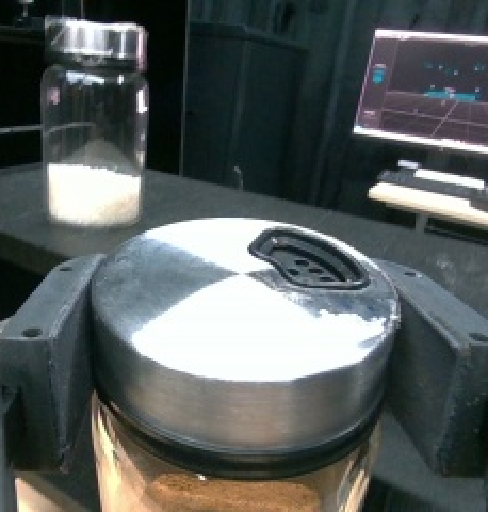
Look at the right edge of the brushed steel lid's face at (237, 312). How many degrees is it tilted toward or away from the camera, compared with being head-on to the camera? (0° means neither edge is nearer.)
Away from the camera by 6°.
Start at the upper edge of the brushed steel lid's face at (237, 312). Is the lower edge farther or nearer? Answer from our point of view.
Nearer.
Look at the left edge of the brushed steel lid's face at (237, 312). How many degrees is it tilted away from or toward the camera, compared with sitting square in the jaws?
0°.
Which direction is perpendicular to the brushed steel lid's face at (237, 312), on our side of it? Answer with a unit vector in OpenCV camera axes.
(0.07, -0.85, -0.52)
